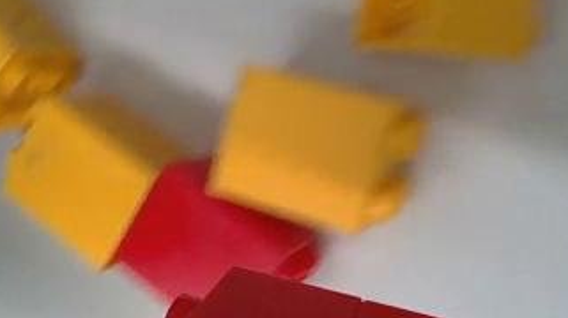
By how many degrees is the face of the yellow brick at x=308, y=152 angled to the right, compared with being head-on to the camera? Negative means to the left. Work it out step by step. Normal (right, down, forward): x=-0.33, y=0.08, z=-0.94
Result: -17
